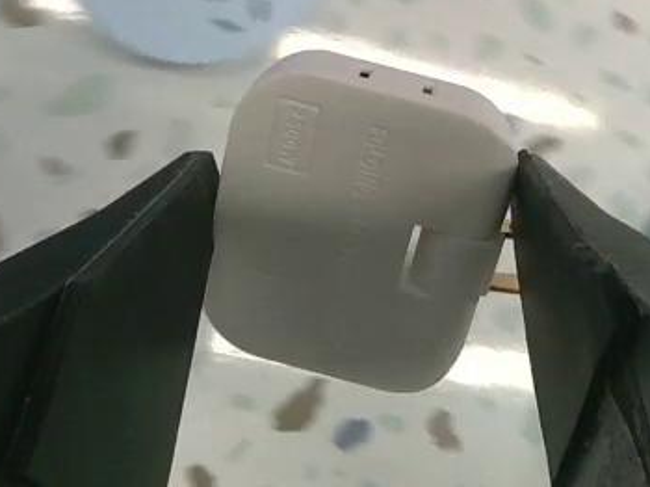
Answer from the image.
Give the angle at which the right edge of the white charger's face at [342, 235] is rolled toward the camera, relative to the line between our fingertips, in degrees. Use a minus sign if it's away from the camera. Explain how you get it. Normal (right, down, forward): (-0.16, 0.45, -0.88)
Line between the fingertips: (1.00, 0.01, -0.09)
Result: 4
